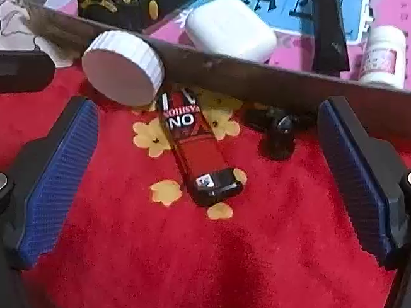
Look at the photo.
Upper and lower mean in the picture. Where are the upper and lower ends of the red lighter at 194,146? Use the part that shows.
171,89 and 218,202
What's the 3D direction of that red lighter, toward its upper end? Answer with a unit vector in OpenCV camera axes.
x=-0.32, y=-0.77, z=0.55
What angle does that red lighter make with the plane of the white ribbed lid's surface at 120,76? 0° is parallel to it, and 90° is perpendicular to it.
53°
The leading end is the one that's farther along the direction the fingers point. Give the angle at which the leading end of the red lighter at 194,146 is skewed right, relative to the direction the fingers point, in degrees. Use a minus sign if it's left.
-20
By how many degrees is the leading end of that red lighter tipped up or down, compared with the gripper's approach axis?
Up by 17°
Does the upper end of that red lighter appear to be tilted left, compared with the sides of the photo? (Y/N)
Y
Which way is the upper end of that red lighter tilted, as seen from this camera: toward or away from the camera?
Away
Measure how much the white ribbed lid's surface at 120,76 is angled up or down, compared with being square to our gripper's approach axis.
Down by 19°
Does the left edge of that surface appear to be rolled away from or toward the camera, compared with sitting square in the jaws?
Away
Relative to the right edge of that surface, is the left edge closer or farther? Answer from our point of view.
Farther
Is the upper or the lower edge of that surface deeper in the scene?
Lower
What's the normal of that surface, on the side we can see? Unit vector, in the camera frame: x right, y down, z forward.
x=-0.31, y=0.79, z=-0.53
